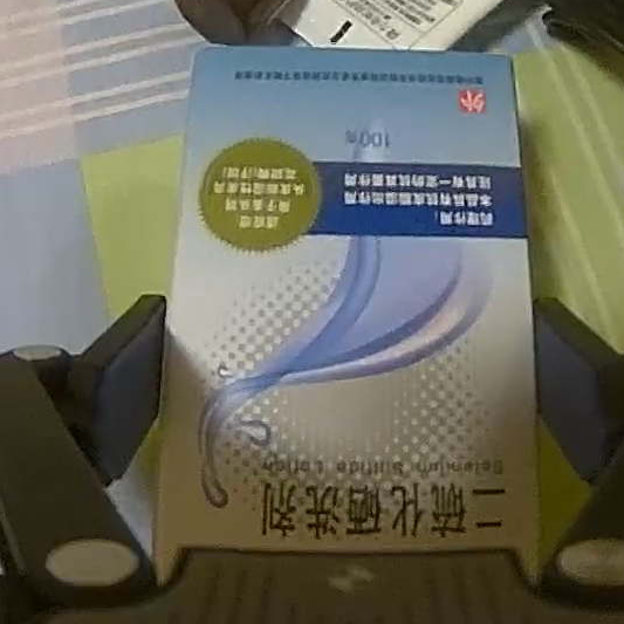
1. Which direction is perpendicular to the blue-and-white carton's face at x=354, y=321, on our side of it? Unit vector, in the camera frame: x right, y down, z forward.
[-0.03, -0.26, -0.97]
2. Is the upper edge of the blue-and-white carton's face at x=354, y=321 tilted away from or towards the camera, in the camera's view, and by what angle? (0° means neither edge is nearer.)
14° away from the camera
